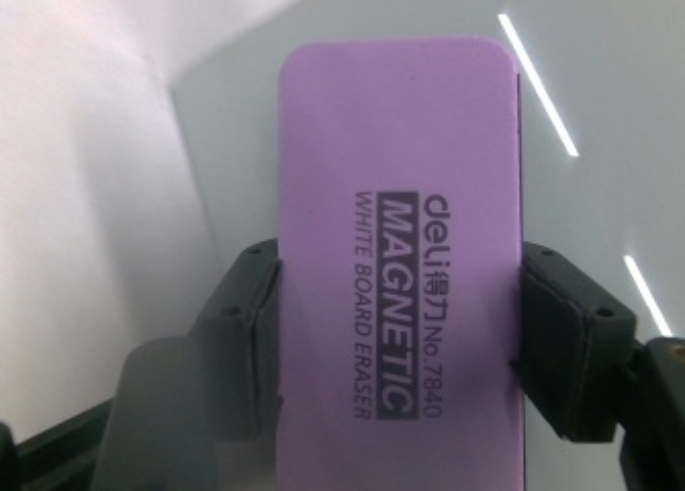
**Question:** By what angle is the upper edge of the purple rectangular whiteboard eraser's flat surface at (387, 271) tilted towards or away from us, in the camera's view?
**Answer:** 0 degrees

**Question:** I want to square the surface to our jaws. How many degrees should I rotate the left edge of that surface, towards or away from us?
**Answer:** turn it 4 degrees towards us

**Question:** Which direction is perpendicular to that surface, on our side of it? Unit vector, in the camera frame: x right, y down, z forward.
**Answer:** [-0.08, -0.05, -1.00]

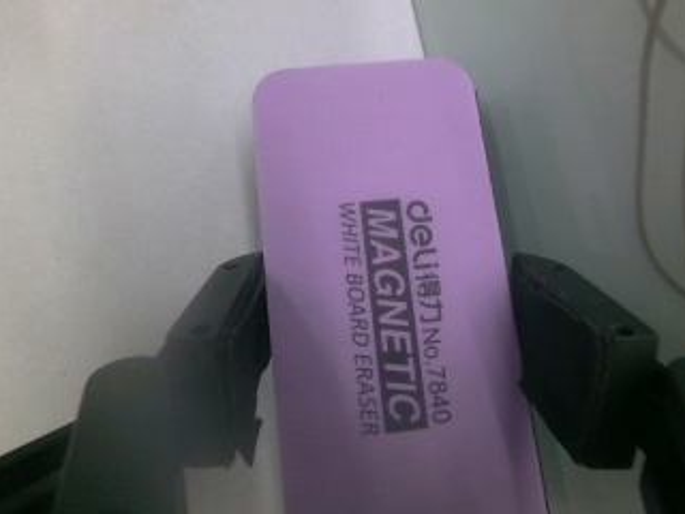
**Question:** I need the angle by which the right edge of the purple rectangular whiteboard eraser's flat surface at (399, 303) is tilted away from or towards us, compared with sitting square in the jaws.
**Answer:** 1 degree away from us

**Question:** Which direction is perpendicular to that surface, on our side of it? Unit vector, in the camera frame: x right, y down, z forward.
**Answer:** [0.01, -0.18, -0.98]

